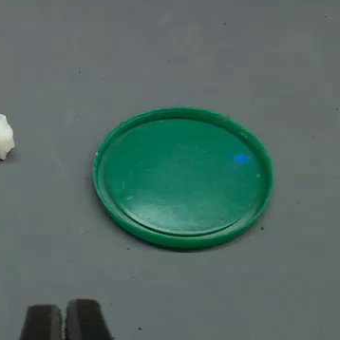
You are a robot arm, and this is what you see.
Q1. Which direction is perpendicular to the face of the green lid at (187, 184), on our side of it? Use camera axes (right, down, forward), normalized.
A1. x=0.04, y=-0.65, z=-0.76

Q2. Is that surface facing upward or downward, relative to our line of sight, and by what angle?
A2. 40° upward

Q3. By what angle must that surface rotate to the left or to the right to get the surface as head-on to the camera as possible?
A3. Turn it 4° to the left

